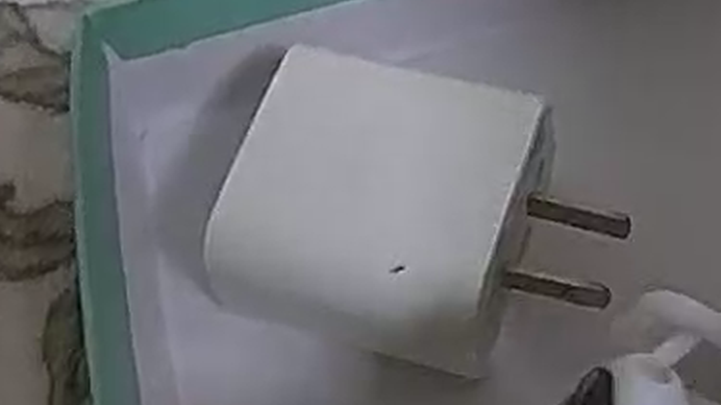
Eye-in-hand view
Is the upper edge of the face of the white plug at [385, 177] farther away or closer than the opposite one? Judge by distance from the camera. Farther away
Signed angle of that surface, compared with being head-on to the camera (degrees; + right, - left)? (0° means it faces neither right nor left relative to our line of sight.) -9
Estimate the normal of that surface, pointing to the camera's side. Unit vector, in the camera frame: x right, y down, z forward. x=-0.16, y=-0.46, z=-0.87
